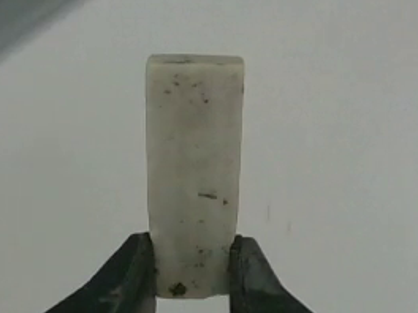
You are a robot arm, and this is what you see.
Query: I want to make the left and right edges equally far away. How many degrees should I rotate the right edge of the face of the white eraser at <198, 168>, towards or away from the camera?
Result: Turn it away from the camera by 2 degrees.
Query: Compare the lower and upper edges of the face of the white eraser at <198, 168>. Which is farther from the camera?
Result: The lower edge.
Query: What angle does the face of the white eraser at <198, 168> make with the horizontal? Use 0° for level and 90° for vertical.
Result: 36 degrees.
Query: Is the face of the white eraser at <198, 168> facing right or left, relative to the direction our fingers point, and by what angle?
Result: 0 degrees.
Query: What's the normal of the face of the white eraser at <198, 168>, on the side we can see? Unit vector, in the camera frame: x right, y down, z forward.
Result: x=-0.01, y=0.29, z=-0.96
